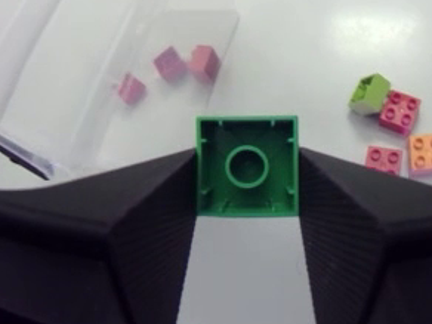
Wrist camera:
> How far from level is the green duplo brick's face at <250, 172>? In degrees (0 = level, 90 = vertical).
27 deg
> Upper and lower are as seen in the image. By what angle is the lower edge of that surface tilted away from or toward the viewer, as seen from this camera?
7 deg away from the viewer
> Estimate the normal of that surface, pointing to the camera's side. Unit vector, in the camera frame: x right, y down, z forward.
[-0.10, 0.09, -0.99]
